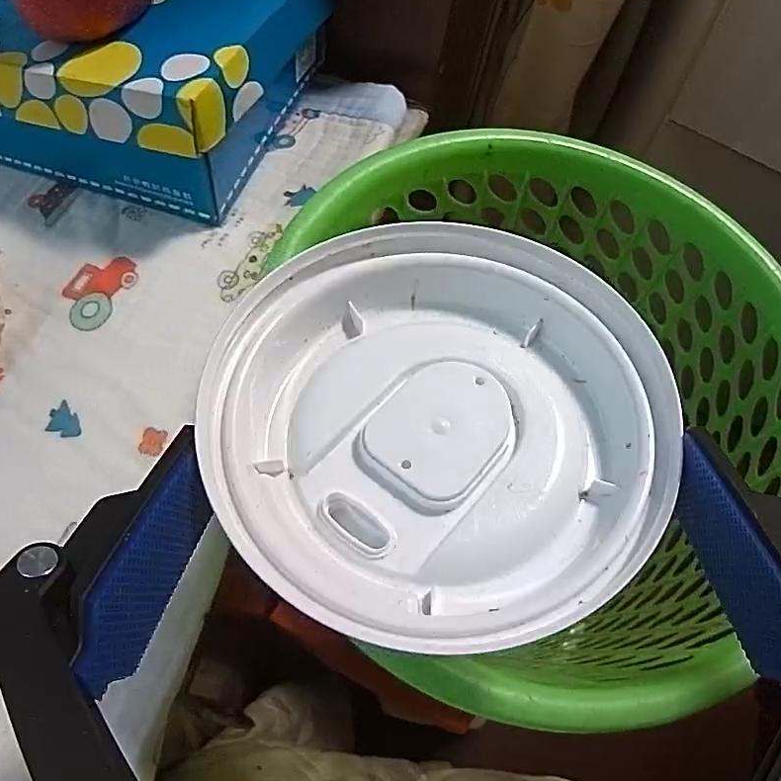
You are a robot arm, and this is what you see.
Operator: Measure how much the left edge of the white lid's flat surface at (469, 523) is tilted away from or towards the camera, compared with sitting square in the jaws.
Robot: 4 degrees towards
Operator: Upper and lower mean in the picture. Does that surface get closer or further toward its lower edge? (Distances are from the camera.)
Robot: closer
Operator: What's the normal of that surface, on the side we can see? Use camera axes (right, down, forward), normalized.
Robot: (0.00, -0.42, -0.91)
